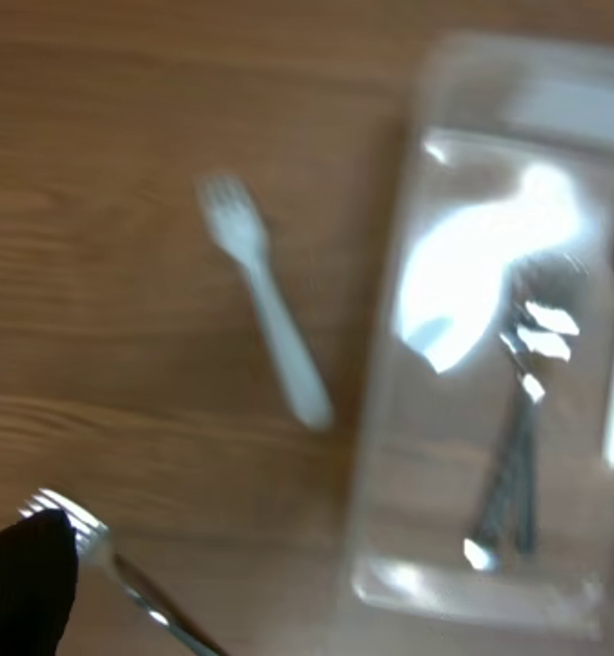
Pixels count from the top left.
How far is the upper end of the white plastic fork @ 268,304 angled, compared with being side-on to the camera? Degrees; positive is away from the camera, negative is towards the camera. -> 3
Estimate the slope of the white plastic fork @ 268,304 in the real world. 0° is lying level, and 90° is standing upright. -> 0 degrees.
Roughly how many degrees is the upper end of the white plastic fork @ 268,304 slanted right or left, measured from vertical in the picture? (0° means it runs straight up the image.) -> Left by 22 degrees.
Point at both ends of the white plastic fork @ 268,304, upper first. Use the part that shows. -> 215,173 and 320,430
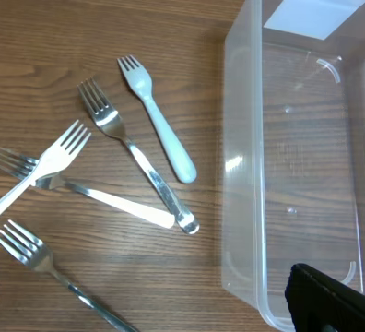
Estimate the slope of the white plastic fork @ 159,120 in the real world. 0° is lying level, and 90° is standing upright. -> 1 degree.
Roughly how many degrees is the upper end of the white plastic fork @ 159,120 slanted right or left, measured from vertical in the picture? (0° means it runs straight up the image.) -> Left by 27 degrees.
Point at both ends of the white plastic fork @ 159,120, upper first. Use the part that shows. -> 125,55 and 191,182
